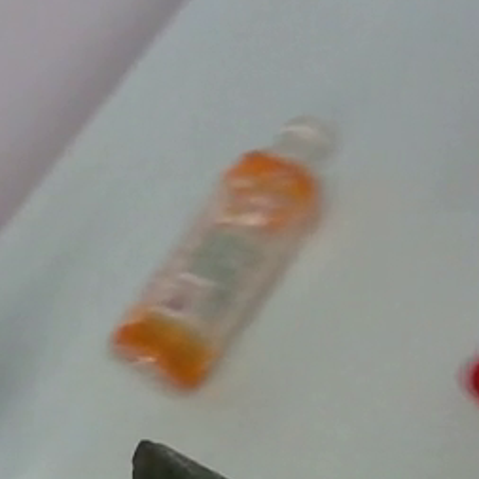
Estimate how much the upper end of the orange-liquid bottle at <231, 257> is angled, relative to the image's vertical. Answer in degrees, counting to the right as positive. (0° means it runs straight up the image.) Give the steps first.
Ends: upper <321, 123>; lower <150, 378>
Result: 34
